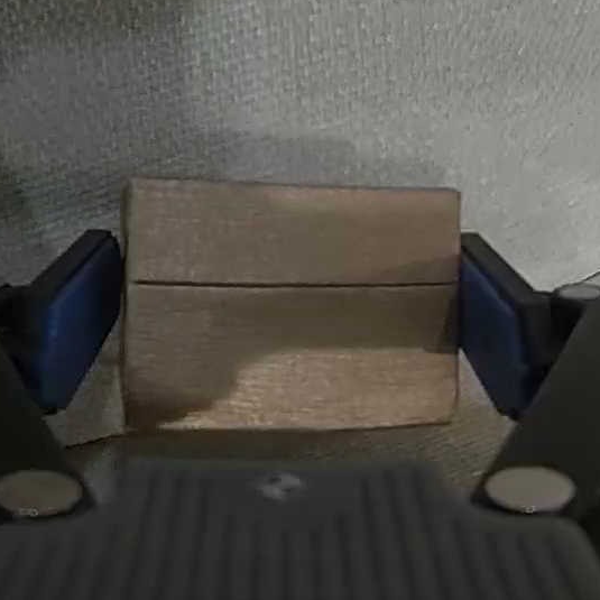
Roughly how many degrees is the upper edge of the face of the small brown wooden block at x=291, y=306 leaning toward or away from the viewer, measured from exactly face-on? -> Toward the viewer by 7°.
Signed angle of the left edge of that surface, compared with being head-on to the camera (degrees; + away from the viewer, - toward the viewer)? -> -7
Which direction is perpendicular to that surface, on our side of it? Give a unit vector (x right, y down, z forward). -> x=0.13, y=0.12, z=-0.98
